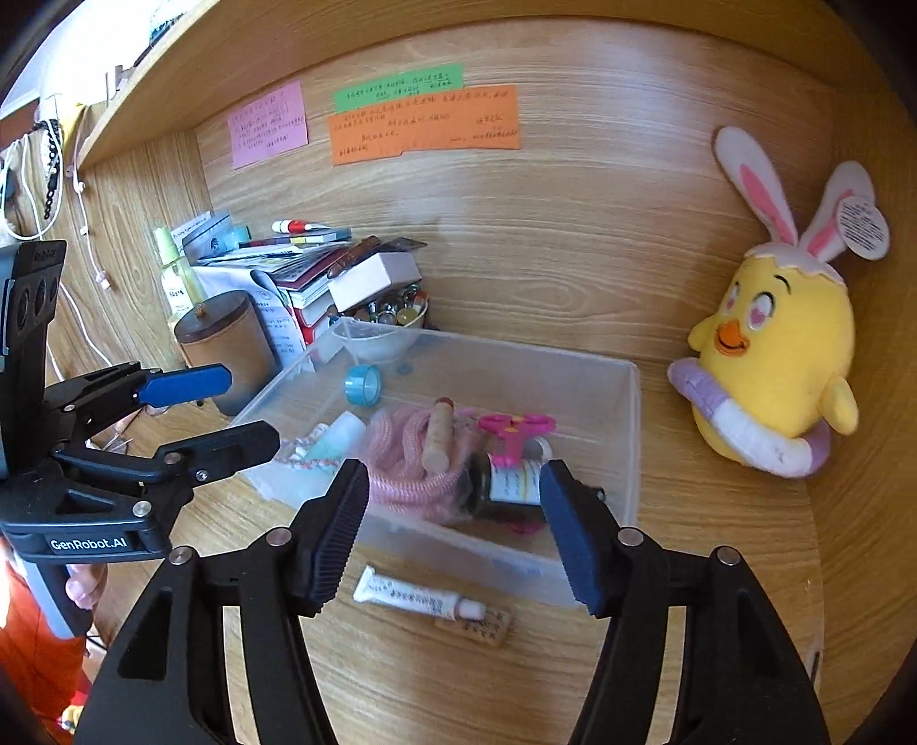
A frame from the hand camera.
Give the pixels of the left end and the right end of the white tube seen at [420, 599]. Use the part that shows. [357, 582] and [485, 611]
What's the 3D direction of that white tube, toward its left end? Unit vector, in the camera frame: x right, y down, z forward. [-0.89, 0.13, 0.44]
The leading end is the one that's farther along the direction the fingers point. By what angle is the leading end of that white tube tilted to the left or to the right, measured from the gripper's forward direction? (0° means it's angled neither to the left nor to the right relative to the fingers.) left by 64°
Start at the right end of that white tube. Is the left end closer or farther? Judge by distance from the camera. farther
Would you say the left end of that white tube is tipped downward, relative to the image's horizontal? no
